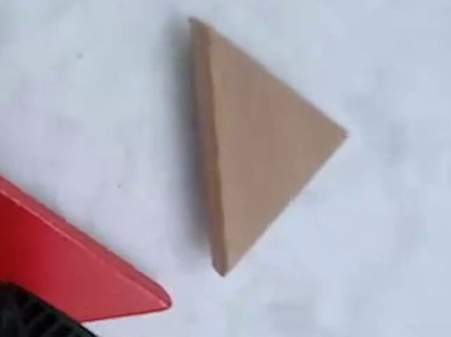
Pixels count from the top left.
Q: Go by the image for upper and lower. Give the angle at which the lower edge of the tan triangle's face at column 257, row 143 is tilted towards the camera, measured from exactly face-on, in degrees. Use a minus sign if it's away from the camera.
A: -12
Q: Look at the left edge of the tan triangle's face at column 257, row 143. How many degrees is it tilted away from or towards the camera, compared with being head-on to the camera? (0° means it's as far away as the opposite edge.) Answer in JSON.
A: {"direction": "towards", "degrees": 20}
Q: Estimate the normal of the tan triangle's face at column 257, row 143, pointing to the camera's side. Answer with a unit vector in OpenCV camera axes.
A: (0.30, 0.22, -0.93)
